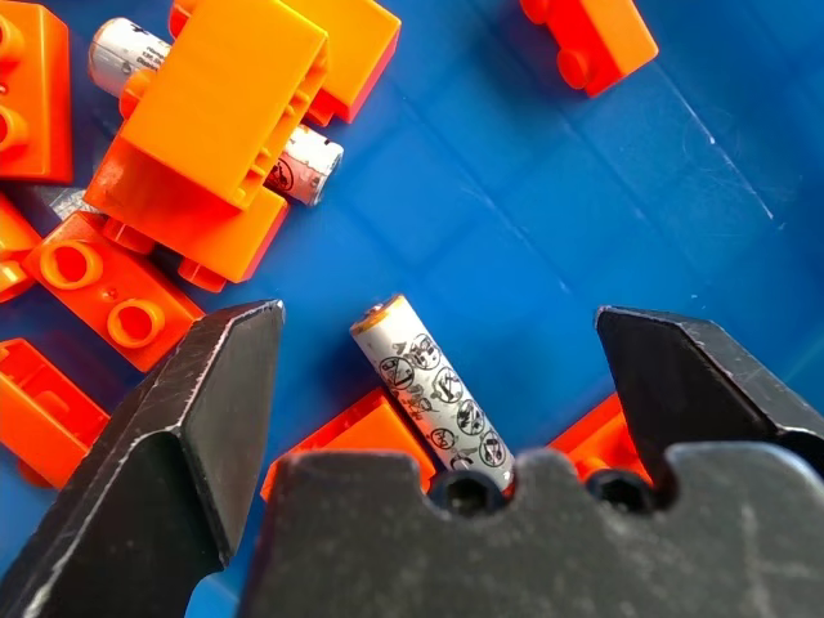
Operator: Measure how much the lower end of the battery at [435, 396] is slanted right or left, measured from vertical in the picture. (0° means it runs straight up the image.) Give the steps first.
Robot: Ends: lower [504, 489]; upper [370, 309]
Result: 37 degrees right
